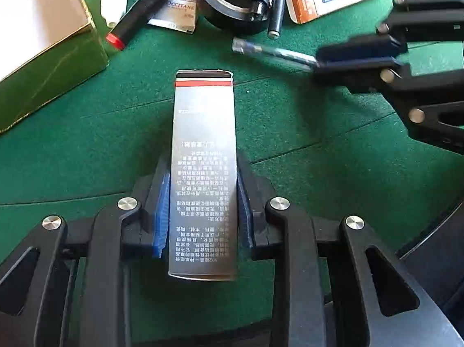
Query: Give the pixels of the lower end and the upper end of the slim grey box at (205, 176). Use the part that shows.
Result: (204, 281) and (205, 69)
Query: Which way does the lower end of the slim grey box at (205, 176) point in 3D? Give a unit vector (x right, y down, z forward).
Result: [0.03, 0.98, -0.19]
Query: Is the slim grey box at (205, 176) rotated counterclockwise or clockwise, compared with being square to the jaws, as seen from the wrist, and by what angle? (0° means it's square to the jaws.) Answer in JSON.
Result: {"direction": "CW", "degrees": 1}
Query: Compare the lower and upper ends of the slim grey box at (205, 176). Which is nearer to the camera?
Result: Lower
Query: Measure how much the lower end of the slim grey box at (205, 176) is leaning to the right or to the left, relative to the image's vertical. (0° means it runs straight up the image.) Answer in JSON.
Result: {"direction": "none", "degrees": 0}
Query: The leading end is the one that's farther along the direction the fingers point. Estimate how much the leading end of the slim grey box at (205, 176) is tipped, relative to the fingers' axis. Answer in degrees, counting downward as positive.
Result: -47
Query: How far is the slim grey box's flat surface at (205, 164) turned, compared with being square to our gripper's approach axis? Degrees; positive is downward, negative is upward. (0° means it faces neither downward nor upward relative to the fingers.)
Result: -44
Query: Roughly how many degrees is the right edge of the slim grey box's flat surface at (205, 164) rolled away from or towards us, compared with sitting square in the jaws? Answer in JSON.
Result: {"direction": "towards", "degrees": 6}
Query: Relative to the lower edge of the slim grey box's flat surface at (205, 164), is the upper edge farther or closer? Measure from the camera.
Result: Farther
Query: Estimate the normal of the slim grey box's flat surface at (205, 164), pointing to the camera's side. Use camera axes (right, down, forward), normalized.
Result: [0.02, -0.21, -0.98]
